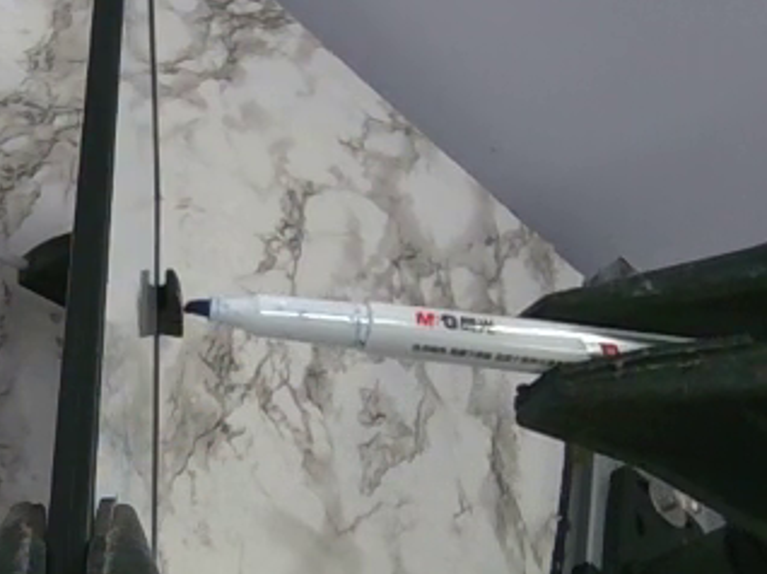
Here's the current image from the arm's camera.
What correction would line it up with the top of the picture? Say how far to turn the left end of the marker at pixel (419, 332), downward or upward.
Turn it down by 5 degrees.
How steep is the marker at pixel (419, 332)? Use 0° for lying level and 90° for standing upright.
29 degrees.
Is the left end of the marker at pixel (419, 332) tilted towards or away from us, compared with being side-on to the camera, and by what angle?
Towards by 13 degrees.
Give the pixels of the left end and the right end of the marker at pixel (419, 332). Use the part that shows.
(184, 309) and (681, 357)
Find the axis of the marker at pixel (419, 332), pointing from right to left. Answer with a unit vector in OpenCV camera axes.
x=-0.98, y=-0.10, z=-0.19
